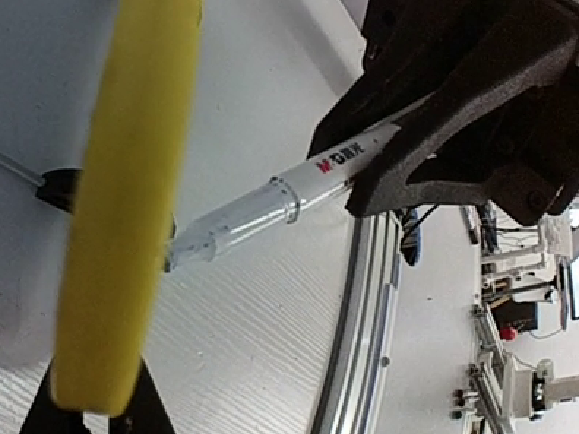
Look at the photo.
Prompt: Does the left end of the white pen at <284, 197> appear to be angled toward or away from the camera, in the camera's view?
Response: Toward.

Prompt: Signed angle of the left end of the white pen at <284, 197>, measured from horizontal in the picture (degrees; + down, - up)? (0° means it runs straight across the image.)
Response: 29

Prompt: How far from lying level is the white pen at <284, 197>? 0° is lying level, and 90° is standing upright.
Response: 21°.

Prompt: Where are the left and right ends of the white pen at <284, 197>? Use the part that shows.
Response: <162, 259> and <402, 127>

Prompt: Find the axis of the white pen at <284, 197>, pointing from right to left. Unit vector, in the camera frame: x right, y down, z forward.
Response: x=-0.71, y=0.40, z=-0.59

